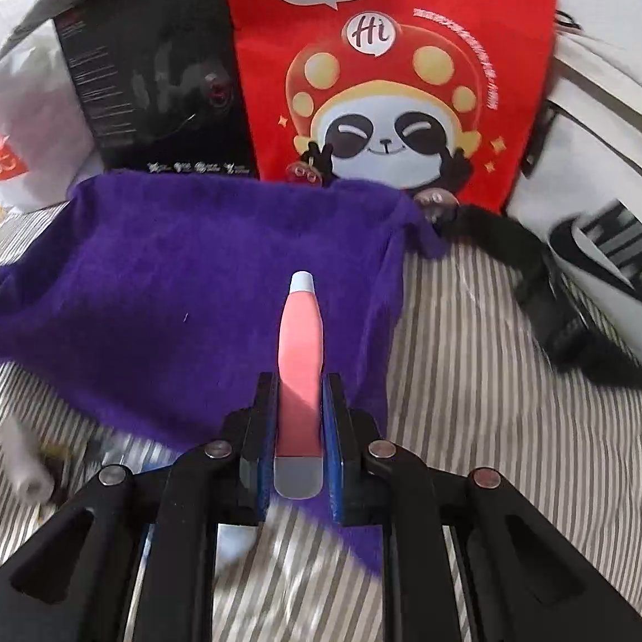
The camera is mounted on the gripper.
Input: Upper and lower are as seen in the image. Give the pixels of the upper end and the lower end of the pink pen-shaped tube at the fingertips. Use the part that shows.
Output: column 301, row 271 and column 298, row 498
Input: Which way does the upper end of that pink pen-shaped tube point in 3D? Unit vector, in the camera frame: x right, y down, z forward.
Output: (-0.01, -0.90, 0.43)
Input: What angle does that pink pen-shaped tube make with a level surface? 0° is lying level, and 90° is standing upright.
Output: 6 degrees
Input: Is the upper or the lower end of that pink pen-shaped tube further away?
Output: the upper end
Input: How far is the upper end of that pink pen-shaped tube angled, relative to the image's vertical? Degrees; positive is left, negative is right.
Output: -1
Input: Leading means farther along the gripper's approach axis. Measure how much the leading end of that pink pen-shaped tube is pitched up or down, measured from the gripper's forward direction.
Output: 45 degrees up
